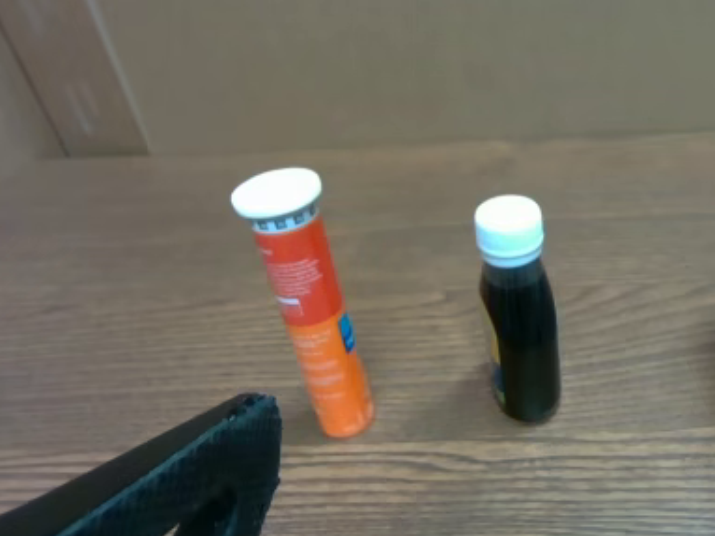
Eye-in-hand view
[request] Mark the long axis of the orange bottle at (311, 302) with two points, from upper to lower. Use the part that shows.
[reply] (270, 171) and (353, 434)
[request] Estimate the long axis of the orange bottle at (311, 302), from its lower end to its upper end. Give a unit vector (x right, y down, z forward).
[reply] x=-0.20, y=-0.80, z=-0.57
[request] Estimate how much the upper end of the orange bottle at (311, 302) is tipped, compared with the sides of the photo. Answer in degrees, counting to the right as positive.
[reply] -18
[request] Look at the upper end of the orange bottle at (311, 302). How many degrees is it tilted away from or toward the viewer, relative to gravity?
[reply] Toward the viewer by 2 degrees
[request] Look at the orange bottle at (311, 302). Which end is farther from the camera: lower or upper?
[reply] The lower end
